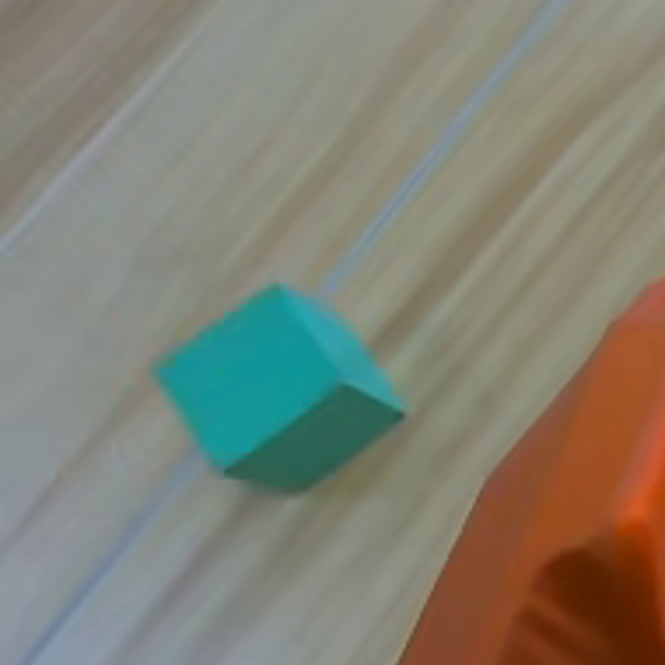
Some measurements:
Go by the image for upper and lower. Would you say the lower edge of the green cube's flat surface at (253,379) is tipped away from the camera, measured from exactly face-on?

No

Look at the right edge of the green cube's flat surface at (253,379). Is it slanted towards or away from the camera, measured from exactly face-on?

Towards

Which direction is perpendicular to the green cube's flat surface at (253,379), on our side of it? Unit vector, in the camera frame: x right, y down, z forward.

[-0.45, -0.28, -0.85]

